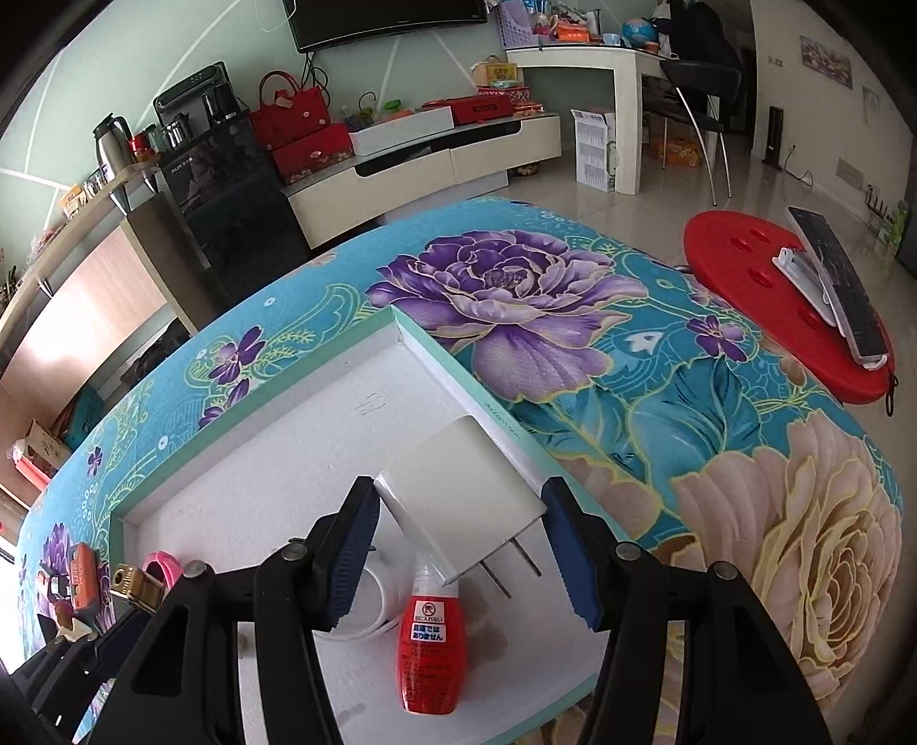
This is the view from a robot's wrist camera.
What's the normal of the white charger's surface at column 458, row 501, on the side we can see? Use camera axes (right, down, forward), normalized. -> [-0.06, -0.59, -0.81]
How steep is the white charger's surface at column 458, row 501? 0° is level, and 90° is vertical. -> 8°
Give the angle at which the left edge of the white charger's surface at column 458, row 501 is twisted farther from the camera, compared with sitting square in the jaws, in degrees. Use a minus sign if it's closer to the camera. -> 4
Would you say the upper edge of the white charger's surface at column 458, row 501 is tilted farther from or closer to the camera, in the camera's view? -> Farther
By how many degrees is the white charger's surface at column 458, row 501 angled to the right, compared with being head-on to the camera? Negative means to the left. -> -3
